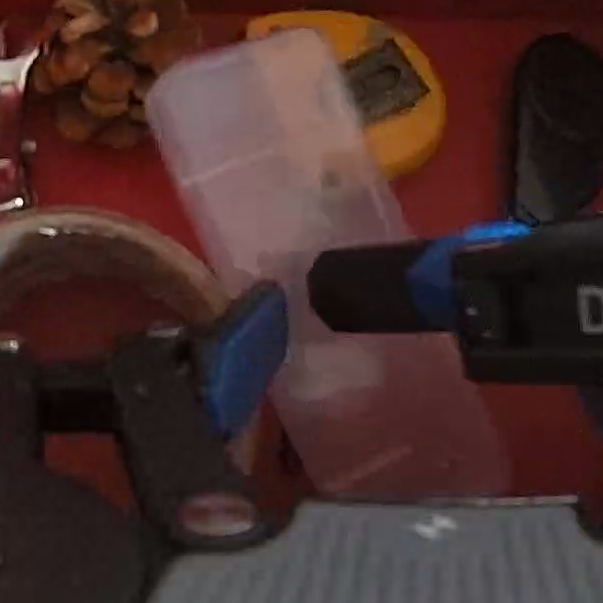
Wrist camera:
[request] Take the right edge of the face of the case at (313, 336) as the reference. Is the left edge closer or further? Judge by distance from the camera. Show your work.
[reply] Normal (right, down, forward): x=0.19, y=0.03, z=-0.98
Result: closer
